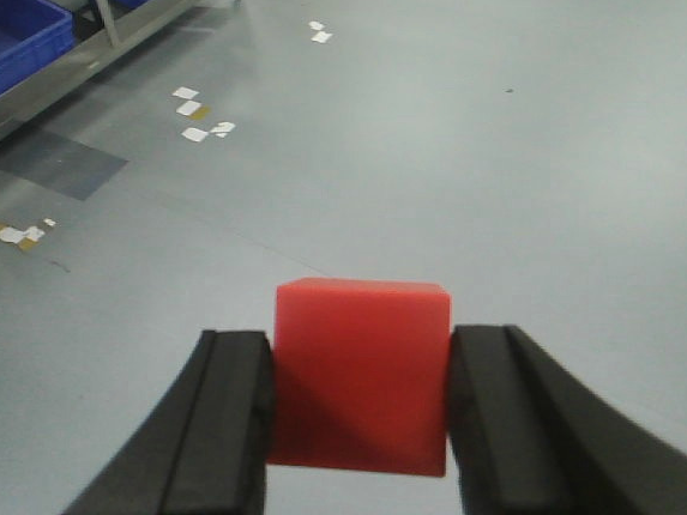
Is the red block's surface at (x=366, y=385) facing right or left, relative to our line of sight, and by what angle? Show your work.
Normal (right, down, forward): x=-0.09, y=0.09, z=-0.99
Result: Left by 3°.
